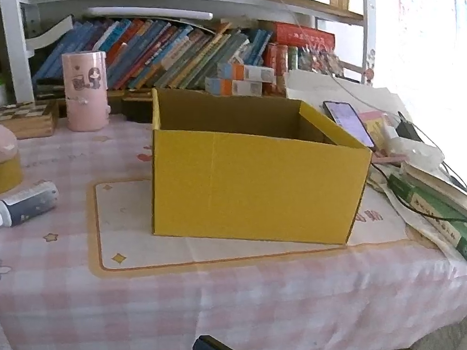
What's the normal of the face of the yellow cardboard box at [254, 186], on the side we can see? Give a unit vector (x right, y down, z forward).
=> x=0.20, y=0.43, z=-0.88
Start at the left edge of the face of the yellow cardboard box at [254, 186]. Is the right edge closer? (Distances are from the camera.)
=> nope
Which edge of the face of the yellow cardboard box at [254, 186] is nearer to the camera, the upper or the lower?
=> upper
